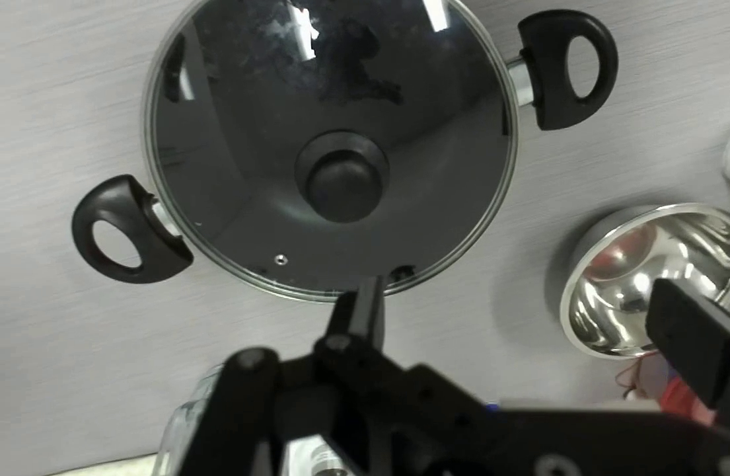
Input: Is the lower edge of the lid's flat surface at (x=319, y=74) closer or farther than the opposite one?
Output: farther
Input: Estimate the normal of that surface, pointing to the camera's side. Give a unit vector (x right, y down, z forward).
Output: (0.00, 0.55, -0.84)
